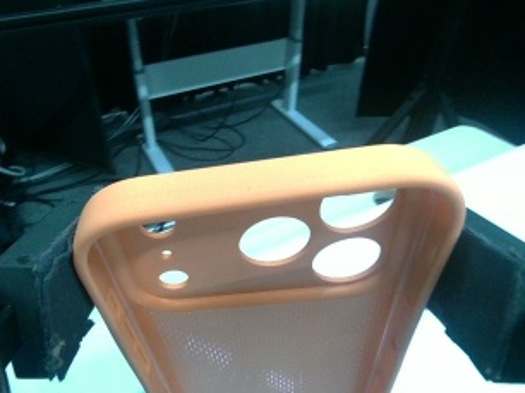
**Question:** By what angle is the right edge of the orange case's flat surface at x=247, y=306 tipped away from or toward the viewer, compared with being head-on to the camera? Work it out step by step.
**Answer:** Normal (right, down, forward): [0.12, 0.55, -0.83]
Result: 7 degrees away from the viewer

